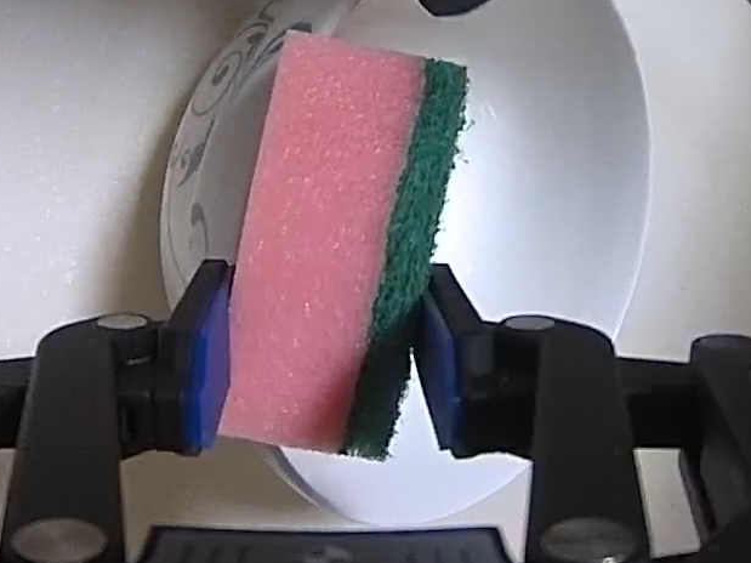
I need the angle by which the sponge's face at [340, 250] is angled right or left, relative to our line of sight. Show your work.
Normal (right, down, forward): [0.04, 0.05, -1.00]
Result: 0°.
